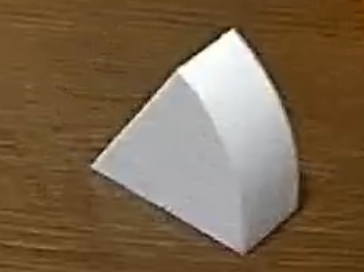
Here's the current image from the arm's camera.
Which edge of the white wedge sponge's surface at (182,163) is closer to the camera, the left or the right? right
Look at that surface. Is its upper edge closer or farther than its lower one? closer
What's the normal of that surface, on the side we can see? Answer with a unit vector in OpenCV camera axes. (-0.61, 0.45, -0.65)
